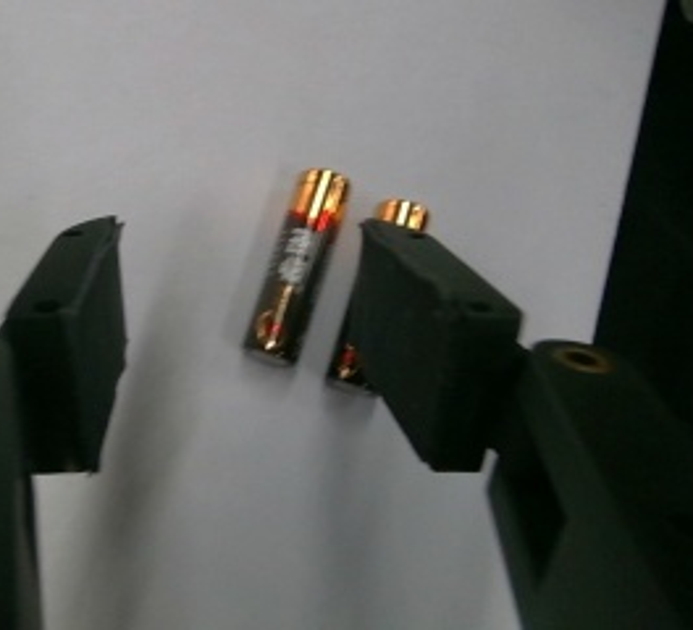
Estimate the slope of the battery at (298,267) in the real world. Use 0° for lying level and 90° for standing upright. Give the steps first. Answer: Ends: upper (330,170); lower (267,360)
Axis, lower to upper (right, down, forward): (0.28, -0.92, 0.27)
Up: (0.35, -0.19, -0.92)
Result: 1 degree
